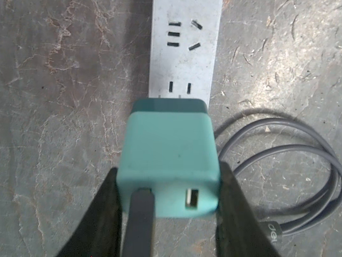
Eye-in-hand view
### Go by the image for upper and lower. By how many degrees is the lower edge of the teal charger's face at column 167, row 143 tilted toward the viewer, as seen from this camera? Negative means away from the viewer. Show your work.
Normal (right, down, forward): (0.00, -0.70, -0.71)
Result: 41

